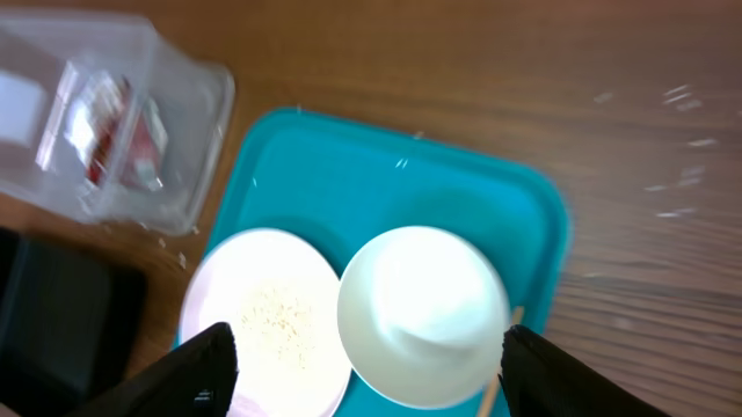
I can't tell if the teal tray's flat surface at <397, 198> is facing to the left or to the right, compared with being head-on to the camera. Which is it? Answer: Left
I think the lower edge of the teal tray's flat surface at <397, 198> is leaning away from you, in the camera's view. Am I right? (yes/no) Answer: No
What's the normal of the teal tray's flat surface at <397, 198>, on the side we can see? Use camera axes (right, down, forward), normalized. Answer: [-0.38, -0.13, -0.92]
